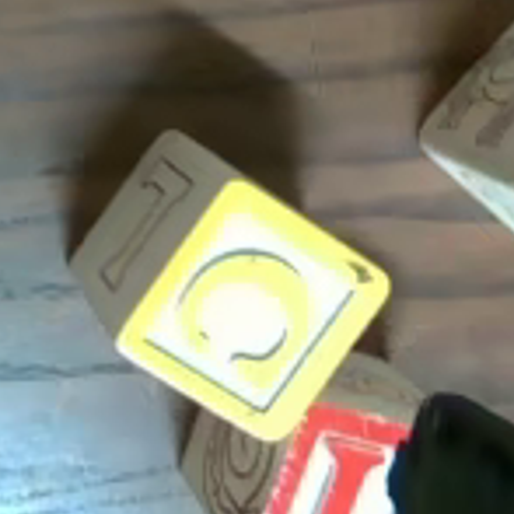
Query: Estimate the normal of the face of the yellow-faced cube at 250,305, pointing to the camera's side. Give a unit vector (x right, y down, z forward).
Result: x=0.36, y=0.35, z=-0.87
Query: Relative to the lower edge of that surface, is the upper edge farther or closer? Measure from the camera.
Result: Closer.
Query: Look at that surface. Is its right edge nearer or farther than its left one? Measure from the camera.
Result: Farther.
